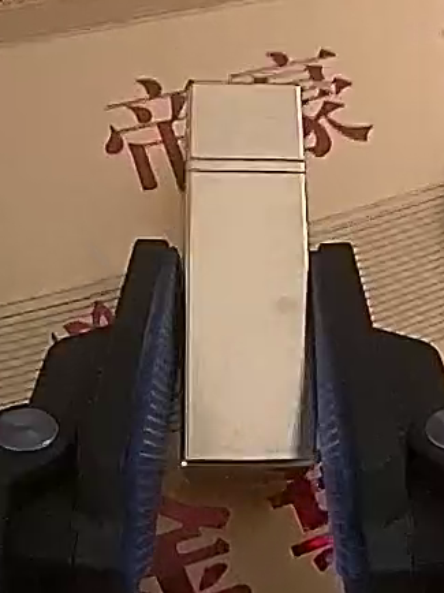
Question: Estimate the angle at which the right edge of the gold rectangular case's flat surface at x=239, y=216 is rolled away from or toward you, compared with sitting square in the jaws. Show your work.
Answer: Normal (right, down, forward): (0.04, -0.38, -0.92)
Line between the fingertips: (1.00, 0.01, -0.02)
Result: 3 degrees away.

